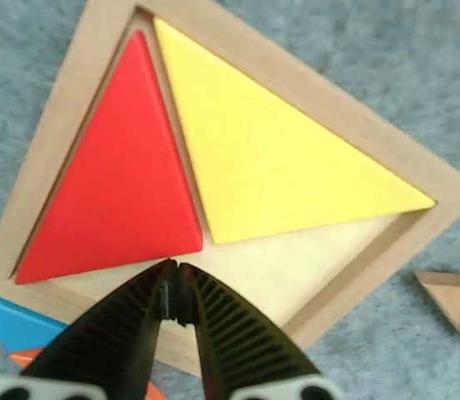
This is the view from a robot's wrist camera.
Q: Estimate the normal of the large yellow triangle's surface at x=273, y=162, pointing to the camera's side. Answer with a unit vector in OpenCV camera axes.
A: x=0.04, y=0.48, z=-0.88
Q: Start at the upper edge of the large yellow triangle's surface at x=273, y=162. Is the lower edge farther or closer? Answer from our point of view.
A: farther
